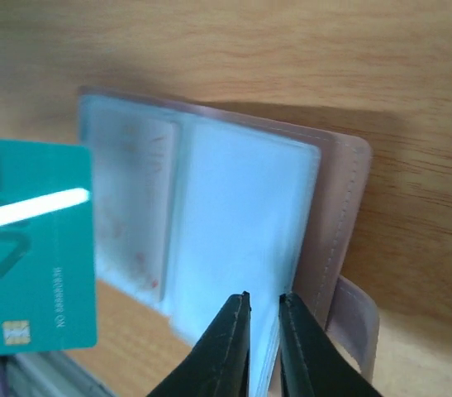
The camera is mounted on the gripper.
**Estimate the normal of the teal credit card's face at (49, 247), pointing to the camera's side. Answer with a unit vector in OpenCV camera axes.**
(0.25, 0.21, -0.95)

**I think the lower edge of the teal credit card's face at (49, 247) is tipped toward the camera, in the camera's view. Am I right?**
No.

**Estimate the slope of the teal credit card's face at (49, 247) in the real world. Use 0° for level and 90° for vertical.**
52 deg.

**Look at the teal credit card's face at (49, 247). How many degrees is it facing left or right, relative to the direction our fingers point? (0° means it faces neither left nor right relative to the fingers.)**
22 deg right.

